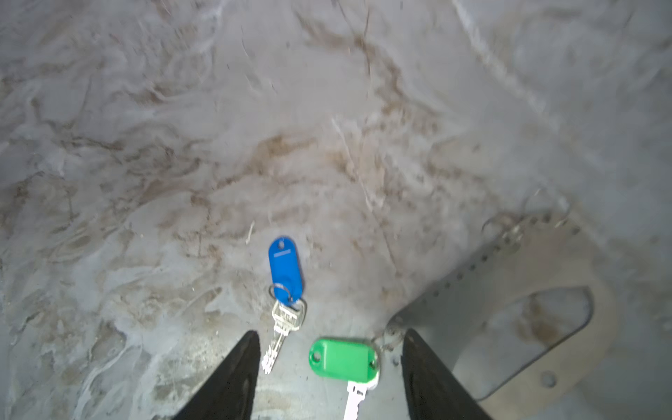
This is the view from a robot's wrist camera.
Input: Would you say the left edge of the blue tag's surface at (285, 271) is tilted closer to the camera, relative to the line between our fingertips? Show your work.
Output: Normal (right, down, forward): x=-0.15, y=-0.28, z=-0.95
Line between the fingertips: x=1.00, y=0.00, z=0.03
Result: No
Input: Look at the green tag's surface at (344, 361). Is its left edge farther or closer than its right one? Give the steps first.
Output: Normal (right, down, forward): x=-0.19, y=-0.23, z=-0.95
Result: Farther
